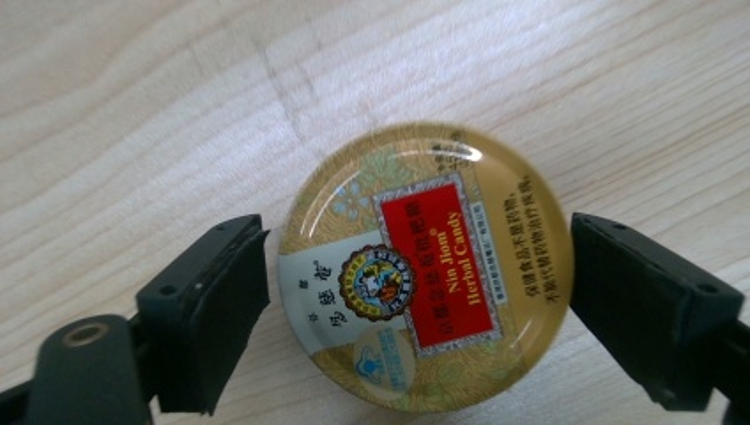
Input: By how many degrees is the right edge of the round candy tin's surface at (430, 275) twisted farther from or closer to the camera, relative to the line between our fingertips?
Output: 1° closer
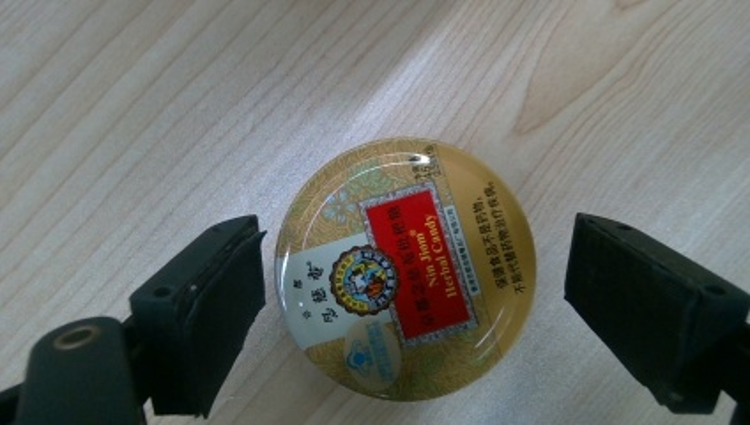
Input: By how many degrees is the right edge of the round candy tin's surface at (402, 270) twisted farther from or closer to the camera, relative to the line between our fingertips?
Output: 1° farther
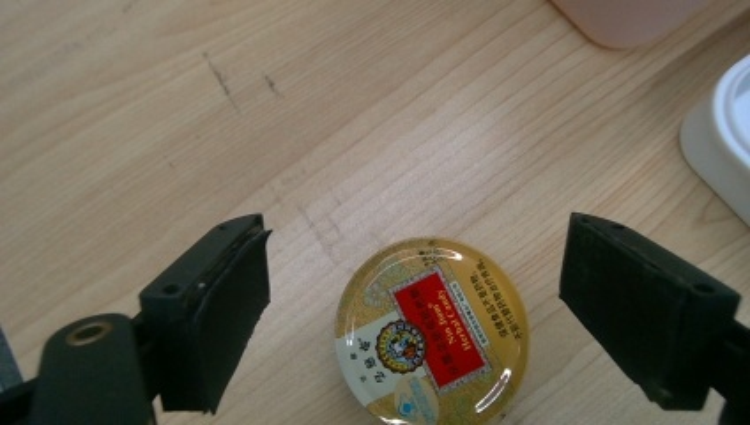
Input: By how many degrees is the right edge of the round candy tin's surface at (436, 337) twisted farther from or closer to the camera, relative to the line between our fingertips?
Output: 5° closer
